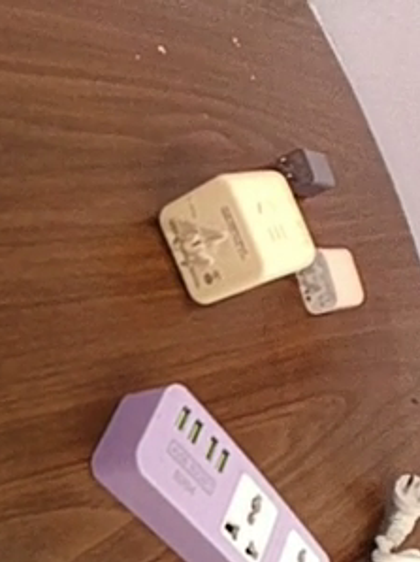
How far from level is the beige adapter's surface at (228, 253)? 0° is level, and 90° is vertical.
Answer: 90°
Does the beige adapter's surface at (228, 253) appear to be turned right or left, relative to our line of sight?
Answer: left
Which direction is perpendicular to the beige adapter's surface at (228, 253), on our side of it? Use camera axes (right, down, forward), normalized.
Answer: [-0.56, 0.20, -0.80]
